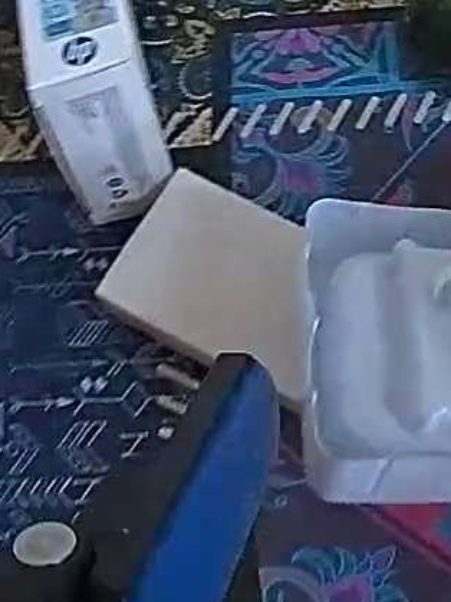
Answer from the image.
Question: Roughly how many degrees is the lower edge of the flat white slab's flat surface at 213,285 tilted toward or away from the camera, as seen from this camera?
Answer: toward the camera by 24°

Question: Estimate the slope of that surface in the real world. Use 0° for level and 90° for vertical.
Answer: 1°

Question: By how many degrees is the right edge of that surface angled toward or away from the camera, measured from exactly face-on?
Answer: toward the camera by 11°

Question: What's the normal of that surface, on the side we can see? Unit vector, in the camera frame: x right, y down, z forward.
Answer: (-0.16, -0.38, -0.91)

